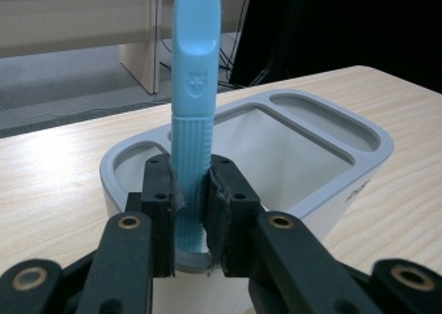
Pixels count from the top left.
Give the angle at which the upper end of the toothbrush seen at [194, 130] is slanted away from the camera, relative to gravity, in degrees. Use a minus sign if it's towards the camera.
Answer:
17
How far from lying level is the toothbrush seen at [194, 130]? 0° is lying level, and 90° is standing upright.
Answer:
72°
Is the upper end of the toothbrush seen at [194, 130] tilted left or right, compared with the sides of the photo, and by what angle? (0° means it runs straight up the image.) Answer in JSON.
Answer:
{"direction": "right", "degrees": 2}
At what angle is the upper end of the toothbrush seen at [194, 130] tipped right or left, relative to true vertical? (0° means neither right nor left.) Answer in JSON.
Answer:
{"direction": "left", "degrees": 6}
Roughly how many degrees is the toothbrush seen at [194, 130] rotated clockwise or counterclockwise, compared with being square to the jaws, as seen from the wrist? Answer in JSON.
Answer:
{"direction": "none", "degrees": 0}
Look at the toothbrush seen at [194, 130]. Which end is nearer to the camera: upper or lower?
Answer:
Upper
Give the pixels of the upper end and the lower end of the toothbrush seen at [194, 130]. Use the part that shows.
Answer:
[198, 0] and [189, 251]
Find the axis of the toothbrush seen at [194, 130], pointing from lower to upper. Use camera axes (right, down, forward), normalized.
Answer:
(0.07, -0.93, -0.37)
